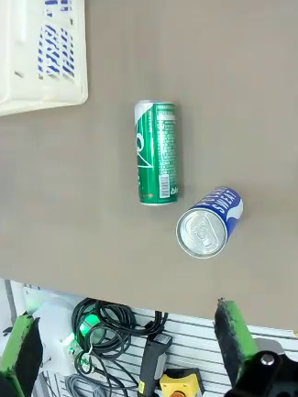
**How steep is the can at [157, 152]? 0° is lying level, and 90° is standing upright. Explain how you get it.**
Ends: upper [153, 99]; lower [160, 204]
Axis, lower to upper (right, down, forward): (-0.06, -0.98, -0.16)
Up: (-0.24, 0.13, -0.96)
Result: 3 degrees

